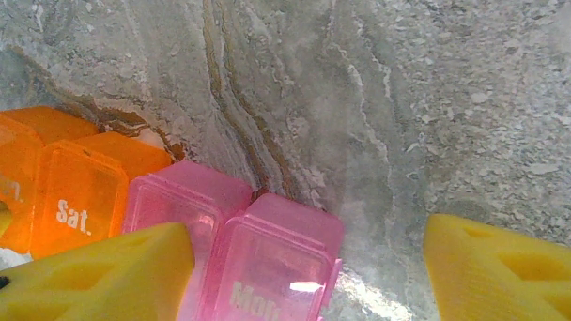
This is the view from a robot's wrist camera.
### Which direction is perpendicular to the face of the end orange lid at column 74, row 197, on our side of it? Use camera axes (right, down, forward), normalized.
x=-0.31, y=0.23, z=-0.92

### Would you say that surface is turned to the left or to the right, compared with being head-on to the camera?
to the left

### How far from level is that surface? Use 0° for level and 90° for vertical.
2 deg

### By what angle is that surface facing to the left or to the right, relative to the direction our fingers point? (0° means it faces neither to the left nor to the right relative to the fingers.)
16 deg to the left

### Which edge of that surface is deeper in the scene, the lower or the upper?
the lower edge

